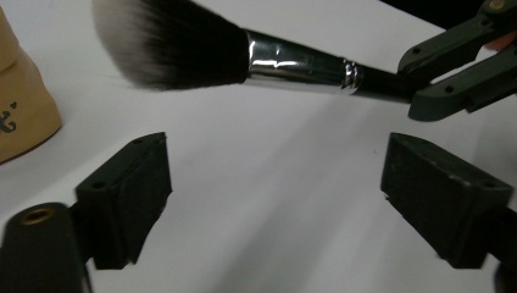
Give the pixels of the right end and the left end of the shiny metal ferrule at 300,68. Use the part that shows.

360,81 and 242,55

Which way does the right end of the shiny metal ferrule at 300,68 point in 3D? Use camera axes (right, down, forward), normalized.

[0.83, -0.01, 0.56]

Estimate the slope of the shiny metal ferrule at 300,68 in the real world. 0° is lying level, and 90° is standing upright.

19°

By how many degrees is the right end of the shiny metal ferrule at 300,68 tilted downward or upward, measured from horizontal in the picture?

12° down

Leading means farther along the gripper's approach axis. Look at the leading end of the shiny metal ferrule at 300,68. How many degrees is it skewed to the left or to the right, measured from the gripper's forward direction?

57° right

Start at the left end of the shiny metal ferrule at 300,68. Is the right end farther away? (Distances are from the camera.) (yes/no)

yes

